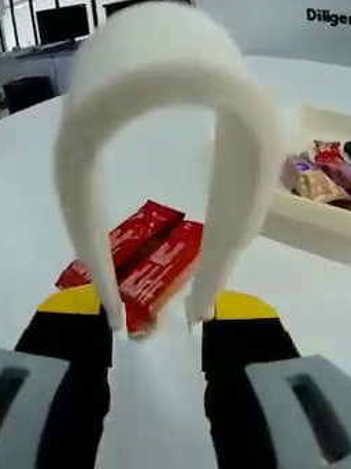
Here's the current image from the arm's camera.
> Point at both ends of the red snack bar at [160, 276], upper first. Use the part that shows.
[197, 221] and [122, 329]
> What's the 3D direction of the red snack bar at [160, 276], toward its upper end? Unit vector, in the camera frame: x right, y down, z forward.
(0.46, -0.66, 0.59)
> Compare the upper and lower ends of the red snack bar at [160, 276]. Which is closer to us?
Lower.
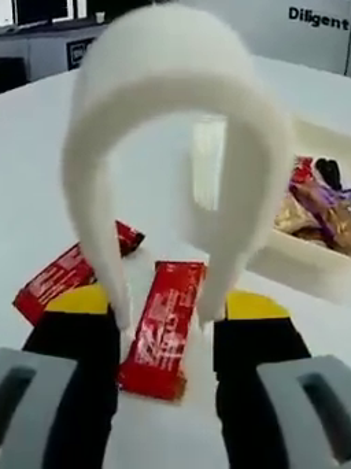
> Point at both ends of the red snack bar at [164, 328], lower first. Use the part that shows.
[145, 396] and [181, 258]
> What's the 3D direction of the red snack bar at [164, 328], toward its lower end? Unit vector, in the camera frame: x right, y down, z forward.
(-0.19, 0.74, -0.64)
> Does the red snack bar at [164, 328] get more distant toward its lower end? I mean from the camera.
No.
